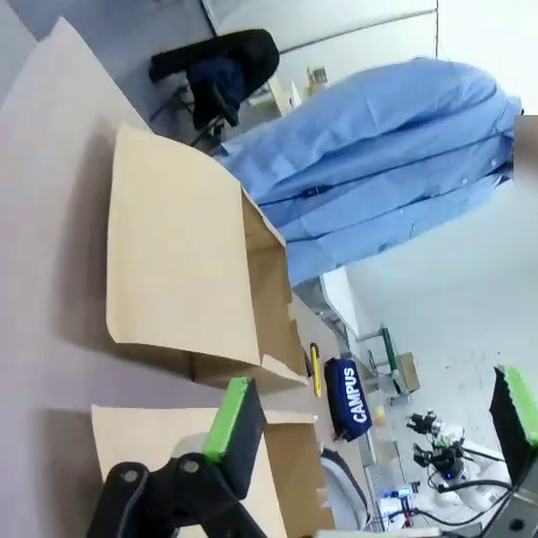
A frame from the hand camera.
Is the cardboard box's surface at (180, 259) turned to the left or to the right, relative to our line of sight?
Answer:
Right
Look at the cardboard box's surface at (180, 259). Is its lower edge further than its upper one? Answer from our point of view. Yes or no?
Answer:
No
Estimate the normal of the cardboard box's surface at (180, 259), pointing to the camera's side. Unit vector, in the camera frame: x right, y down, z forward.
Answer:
[0.78, -0.35, -0.52]
